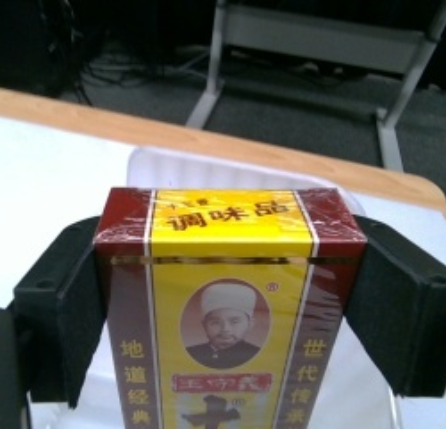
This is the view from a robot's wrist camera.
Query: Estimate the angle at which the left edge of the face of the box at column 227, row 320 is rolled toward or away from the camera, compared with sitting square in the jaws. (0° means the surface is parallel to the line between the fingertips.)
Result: Toward the camera by 1 deg
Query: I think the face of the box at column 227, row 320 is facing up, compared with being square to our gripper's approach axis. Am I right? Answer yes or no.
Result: No
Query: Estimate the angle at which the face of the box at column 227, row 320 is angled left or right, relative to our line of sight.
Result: Right by 7 deg
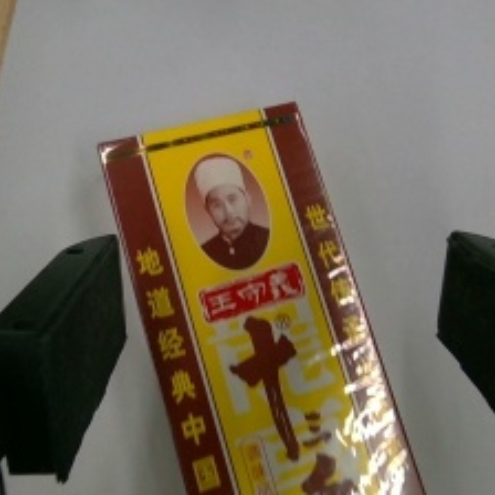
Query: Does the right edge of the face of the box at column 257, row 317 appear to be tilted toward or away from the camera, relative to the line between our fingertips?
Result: Away from the camera
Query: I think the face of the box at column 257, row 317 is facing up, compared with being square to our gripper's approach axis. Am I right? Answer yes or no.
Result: Yes
